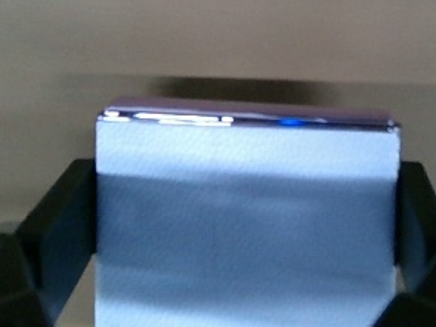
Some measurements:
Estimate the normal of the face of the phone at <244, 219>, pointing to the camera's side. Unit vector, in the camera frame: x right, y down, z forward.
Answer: x=-0.20, y=0.32, z=-0.93
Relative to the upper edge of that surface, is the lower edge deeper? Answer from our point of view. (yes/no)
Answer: Yes.
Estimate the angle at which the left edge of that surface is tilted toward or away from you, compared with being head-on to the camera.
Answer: 10° away from me.
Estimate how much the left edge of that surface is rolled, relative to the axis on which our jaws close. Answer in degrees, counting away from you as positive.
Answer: 5
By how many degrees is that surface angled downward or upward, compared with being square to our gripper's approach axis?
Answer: 6° upward.
